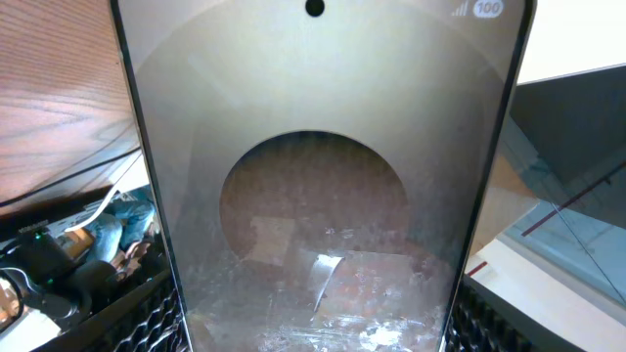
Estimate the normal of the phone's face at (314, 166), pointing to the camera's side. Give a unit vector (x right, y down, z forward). (-0.06, 0.40, -0.91)
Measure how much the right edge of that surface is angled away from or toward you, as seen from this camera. toward me by 3 deg
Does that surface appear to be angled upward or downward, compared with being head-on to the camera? downward
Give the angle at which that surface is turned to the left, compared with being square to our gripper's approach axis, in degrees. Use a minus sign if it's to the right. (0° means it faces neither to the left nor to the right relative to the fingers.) 3
